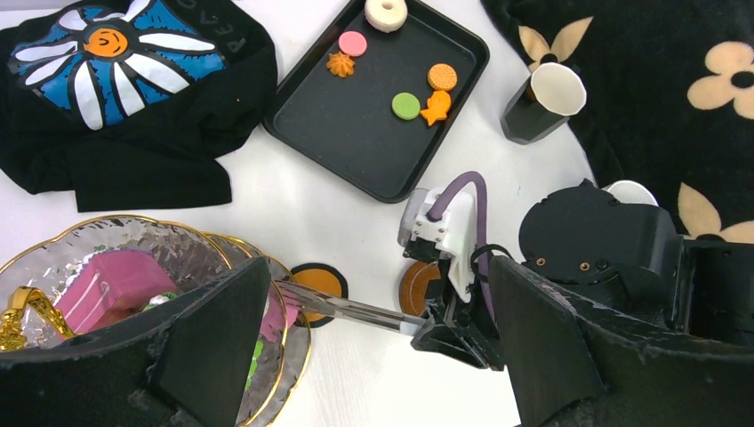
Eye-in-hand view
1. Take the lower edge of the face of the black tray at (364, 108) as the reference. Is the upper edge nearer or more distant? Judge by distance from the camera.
more distant
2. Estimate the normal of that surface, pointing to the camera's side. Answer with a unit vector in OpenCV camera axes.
[0.17, -0.28, -0.94]
